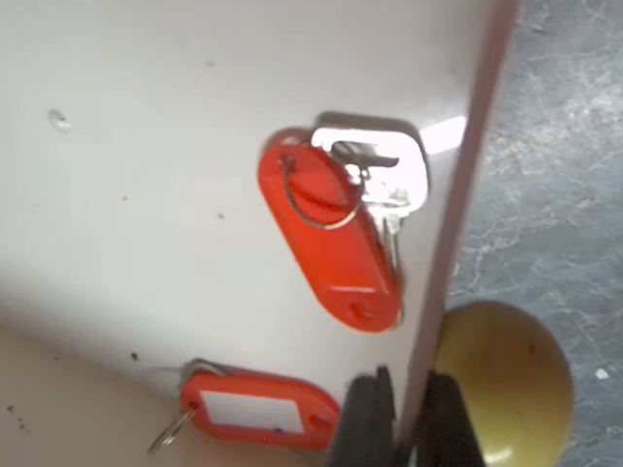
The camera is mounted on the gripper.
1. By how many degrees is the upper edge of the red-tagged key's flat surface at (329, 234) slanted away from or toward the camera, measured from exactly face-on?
44 deg toward
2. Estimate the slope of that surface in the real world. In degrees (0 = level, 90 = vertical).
4 deg
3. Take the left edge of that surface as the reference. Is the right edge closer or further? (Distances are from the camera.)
Closer
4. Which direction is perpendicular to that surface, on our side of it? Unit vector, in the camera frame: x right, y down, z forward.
[-0.38, 0.64, -0.67]
